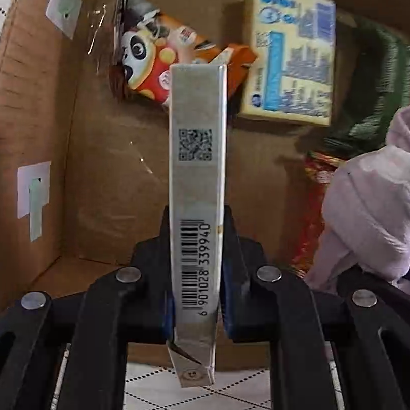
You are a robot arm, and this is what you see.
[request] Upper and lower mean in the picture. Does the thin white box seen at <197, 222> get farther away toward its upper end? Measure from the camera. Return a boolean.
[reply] false
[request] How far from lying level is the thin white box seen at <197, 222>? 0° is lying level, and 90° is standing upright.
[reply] 12°
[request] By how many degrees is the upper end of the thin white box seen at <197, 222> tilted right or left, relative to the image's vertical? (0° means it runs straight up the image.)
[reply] right by 2°
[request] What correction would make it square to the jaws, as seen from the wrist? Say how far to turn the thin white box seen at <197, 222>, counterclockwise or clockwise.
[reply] turn it counterclockwise by 1°
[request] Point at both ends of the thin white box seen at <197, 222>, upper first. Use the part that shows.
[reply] <201, 55> and <191, 386>
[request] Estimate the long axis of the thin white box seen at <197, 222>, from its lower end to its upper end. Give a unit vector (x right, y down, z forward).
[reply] x=0.03, y=-0.91, z=-0.41
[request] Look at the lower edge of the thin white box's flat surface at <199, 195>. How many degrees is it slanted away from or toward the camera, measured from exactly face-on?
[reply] away from the camera by 23°
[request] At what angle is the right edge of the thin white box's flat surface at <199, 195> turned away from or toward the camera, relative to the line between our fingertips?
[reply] 0°
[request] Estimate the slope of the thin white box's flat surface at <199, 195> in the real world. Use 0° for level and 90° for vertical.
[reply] 12°
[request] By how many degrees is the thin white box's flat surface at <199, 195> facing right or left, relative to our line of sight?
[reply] right by 2°
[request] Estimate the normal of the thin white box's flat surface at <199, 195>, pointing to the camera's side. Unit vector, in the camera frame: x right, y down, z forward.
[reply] x=0.05, y=0.41, z=-0.91
